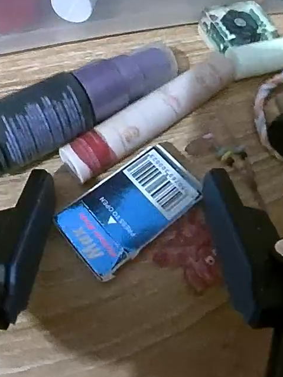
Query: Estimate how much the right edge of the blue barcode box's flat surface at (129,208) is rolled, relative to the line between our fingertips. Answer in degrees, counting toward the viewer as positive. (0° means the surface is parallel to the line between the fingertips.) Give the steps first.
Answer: Normal (right, down, forward): [0.10, -0.36, -0.93]
Line between the fingertips: [1.00, 0.00, 0.05]
Result: -3
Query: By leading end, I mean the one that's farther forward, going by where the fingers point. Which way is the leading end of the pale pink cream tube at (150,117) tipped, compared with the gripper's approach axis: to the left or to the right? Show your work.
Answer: Ends: right (232,62); left (68,170)
Axis, left to right (right, down, forward): [0.76, -0.56, 0.33]
Fingers: [-0.04, -0.52, 0.85]
Result: to the right
